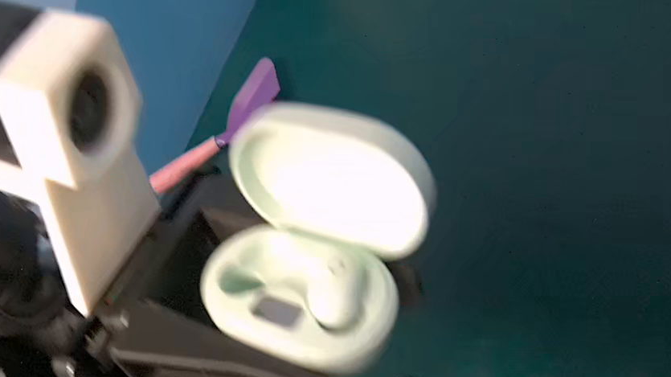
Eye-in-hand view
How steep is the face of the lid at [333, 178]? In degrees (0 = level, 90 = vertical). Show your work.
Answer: Normal (right, down, forward): [-0.40, 0.55, -0.73]
Up: [-0.52, -0.53, -0.67]
Result: 66°
